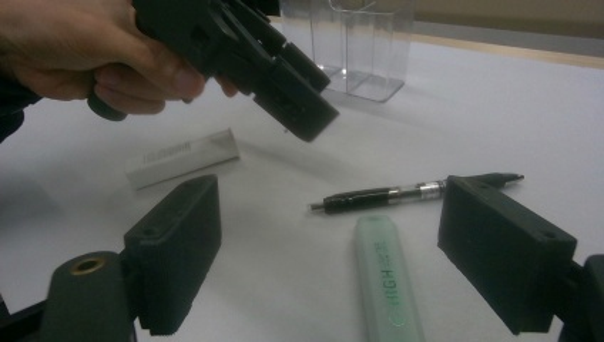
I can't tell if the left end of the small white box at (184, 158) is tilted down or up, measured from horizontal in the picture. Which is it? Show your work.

Ends: left (127, 177); right (236, 142)
Result: Down

